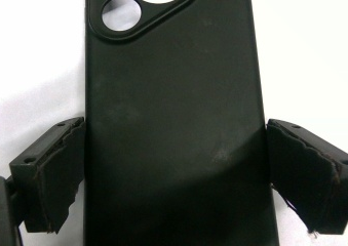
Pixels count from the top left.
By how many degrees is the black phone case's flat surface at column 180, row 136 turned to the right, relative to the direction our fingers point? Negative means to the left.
-2
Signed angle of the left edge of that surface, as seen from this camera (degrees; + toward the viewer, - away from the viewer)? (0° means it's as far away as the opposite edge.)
5
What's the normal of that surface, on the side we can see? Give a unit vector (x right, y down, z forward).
x=0.06, y=-0.12, z=-0.99
